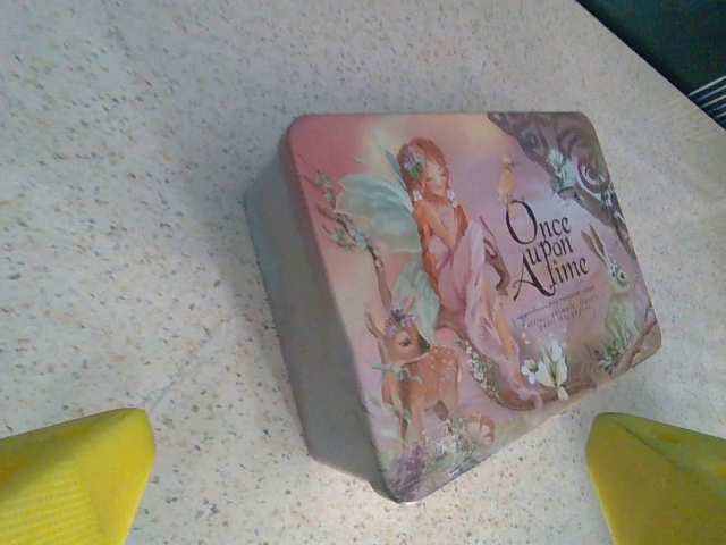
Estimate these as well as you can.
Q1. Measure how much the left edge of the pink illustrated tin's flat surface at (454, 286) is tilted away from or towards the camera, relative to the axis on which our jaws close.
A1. Towards by 31 degrees.

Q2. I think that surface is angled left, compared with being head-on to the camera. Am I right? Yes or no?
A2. No.

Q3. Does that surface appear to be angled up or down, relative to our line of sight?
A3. Up.

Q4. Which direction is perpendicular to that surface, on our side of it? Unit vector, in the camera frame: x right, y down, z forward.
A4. x=0.50, y=-0.20, z=-0.85

